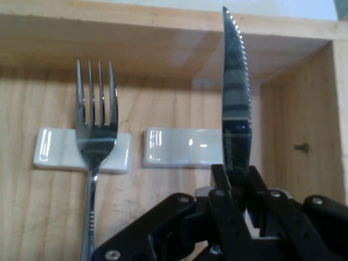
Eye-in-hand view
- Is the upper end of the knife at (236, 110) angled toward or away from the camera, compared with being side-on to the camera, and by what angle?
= 2° toward the camera
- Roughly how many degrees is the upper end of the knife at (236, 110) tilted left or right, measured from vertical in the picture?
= 0°
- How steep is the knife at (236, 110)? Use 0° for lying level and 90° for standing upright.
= 21°
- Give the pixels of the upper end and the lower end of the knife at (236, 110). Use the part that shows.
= (237, 5) and (236, 210)
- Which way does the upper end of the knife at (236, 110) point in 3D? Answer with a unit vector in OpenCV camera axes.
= [-0.02, -1.00, -0.10]
